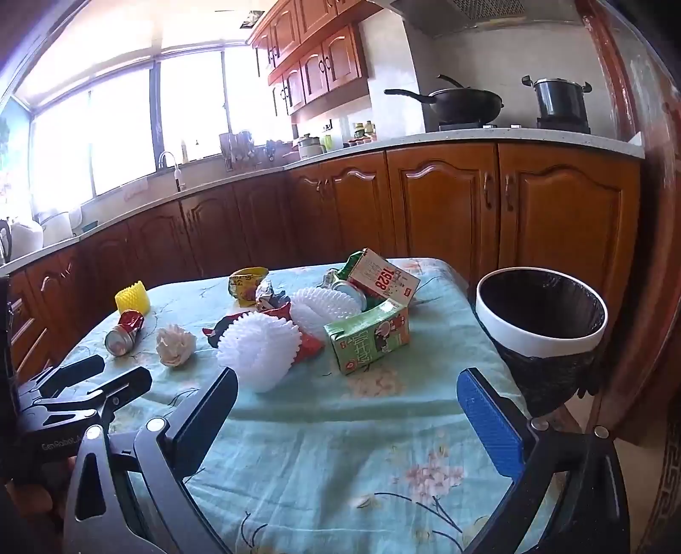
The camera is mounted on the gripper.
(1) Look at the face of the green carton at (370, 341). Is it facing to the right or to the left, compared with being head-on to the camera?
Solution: right
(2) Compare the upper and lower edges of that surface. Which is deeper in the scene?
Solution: lower
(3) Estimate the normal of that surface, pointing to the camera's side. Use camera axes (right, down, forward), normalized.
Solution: x=0.40, y=0.23, z=-0.89
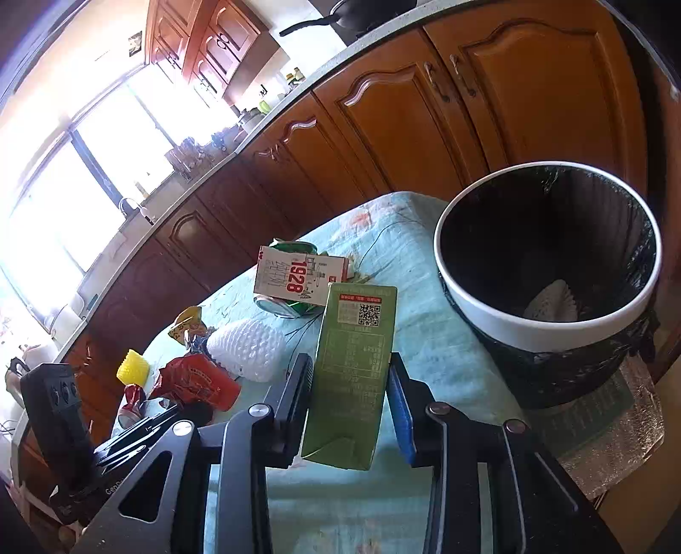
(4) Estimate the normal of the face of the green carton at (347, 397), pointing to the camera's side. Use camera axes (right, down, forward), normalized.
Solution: x=-0.14, y=-0.41, z=-0.90
